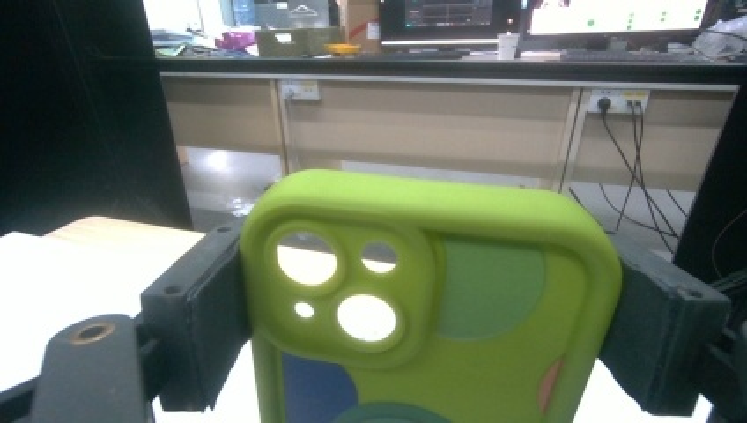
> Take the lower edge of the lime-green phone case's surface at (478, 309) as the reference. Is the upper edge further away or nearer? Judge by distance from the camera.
Nearer
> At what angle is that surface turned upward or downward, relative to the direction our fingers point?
Downward by 1 degree
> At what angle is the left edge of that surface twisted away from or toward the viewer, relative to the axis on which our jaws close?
Away from the viewer by 7 degrees
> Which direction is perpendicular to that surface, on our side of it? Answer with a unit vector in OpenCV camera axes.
[-0.12, 0.30, -0.95]
